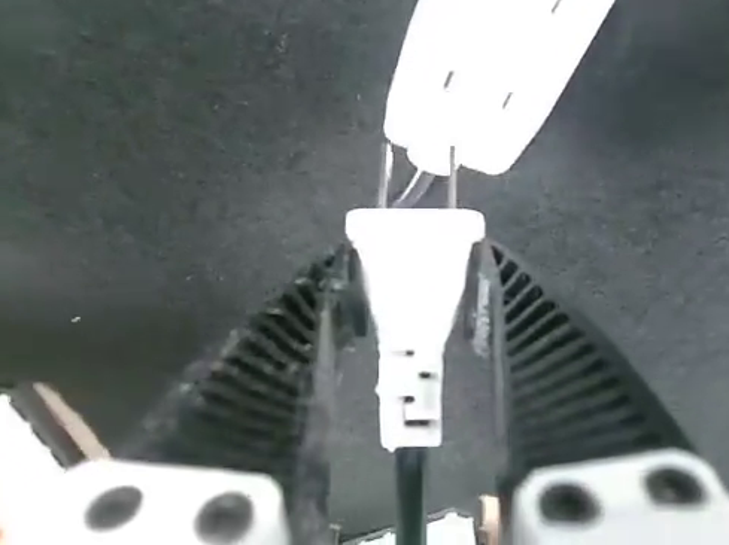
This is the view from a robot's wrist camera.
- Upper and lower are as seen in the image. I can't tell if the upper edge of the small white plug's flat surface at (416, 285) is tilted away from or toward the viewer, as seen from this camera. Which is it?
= away
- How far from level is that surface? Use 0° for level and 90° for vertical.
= 58 deg
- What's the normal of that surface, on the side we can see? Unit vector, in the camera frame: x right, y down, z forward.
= [-0.10, -0.22, -0.97]
